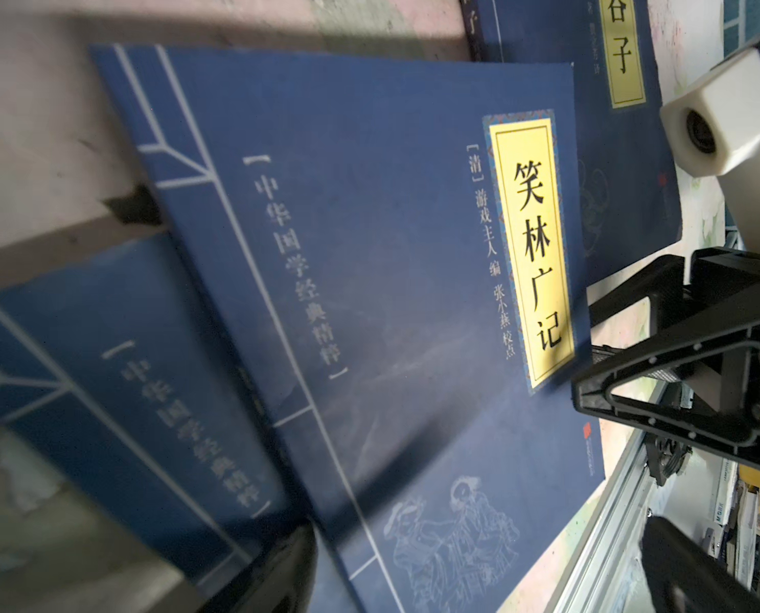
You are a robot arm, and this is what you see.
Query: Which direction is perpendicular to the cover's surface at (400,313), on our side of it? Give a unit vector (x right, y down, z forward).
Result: (0.41, 0.10, -0.91)
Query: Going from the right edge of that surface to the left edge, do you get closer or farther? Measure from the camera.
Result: closer
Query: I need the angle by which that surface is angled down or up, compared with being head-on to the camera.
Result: 8° down
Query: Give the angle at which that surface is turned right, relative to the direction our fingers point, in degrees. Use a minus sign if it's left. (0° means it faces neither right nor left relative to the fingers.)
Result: 41
